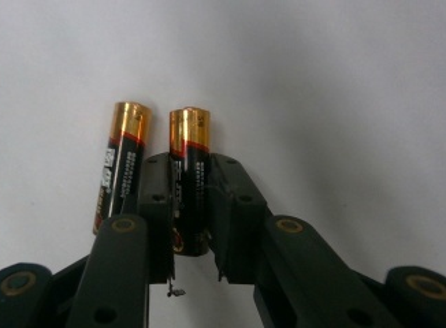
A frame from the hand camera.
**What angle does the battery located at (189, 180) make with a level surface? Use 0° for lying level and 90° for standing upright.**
1°.

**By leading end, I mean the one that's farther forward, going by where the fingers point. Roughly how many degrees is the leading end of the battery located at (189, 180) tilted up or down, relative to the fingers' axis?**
70° up.

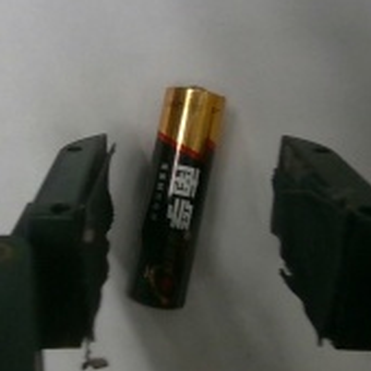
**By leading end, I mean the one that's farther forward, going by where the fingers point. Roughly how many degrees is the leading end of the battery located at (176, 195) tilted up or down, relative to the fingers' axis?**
72° up.

